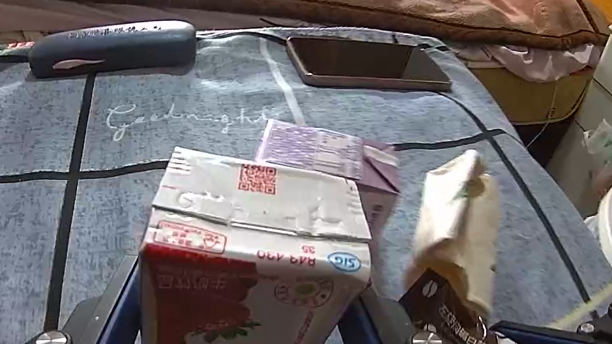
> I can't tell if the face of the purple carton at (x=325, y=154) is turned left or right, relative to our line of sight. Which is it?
Right.
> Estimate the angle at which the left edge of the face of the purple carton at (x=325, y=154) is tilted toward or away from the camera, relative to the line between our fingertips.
3° toward.
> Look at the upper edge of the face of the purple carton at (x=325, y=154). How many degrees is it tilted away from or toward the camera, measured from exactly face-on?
47° away.
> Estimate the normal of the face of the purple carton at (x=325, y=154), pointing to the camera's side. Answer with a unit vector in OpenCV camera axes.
[0.19, -0.68, -0.71]
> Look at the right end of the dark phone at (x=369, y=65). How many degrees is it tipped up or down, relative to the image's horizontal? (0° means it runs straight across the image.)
5° down.
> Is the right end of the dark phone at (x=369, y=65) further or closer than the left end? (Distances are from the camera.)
Further.
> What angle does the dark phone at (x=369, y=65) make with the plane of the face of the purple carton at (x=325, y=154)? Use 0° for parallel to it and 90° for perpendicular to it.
1°.
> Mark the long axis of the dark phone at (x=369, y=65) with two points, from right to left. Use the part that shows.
(x=452, y=74) and (x=285, y=59)
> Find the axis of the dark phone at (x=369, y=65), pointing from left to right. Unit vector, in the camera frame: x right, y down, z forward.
[0.96, 0.00, 0.28]
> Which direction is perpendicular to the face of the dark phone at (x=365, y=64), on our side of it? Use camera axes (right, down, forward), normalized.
[0.20, -0.69, -0.70]
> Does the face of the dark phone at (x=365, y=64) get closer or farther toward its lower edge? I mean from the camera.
Closer.
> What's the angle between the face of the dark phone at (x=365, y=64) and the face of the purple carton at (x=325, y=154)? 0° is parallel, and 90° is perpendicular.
1°.
